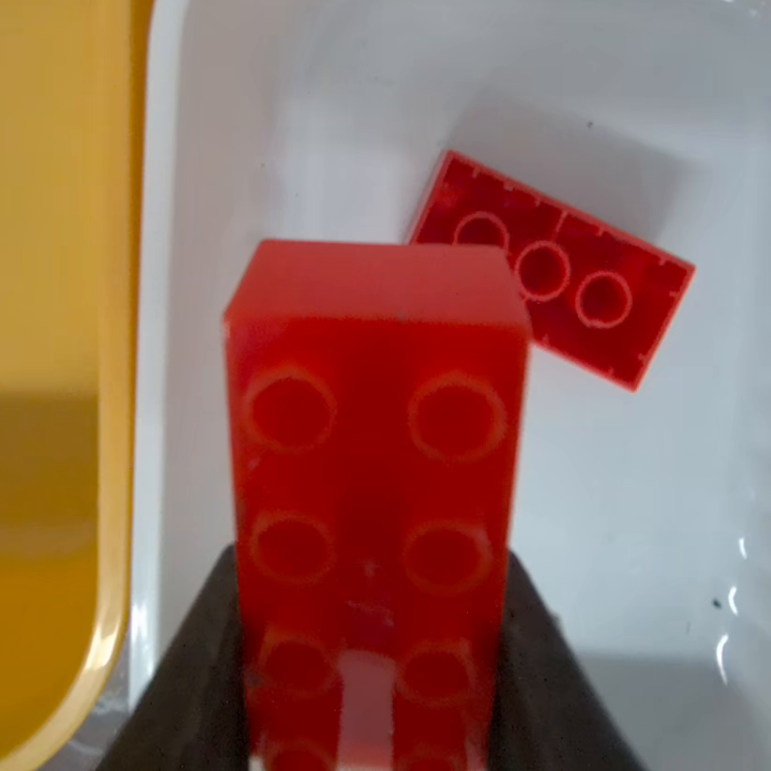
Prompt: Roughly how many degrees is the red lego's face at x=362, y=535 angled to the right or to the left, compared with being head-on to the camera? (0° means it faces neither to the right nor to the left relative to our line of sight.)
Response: 2° to the left

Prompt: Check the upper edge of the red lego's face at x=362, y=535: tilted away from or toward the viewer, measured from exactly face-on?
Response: Toward the viewer

